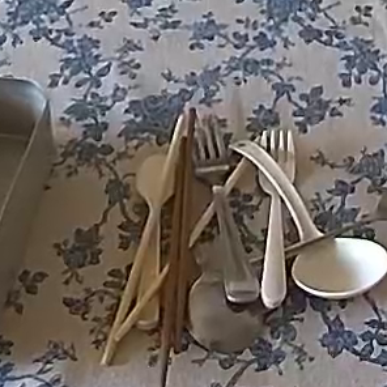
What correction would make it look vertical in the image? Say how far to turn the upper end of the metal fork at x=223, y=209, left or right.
turn it 11 degrees right
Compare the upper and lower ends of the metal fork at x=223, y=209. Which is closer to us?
lower
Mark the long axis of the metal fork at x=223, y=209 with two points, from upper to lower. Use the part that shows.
x=204, y=113 and x=241, y=305
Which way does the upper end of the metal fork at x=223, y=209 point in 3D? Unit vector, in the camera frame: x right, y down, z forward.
(-0.10, -0.63, 0.77)
